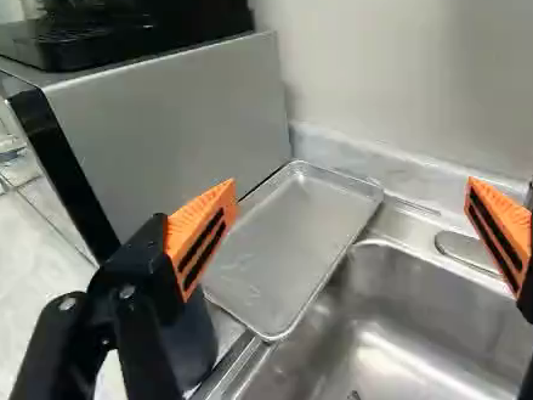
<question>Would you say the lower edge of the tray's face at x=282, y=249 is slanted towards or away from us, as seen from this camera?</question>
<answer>towards</answer>
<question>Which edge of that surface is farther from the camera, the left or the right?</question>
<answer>left</answer>
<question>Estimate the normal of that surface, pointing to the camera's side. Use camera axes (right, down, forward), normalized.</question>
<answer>(-0.16, -0.76, -0.63)</answer>
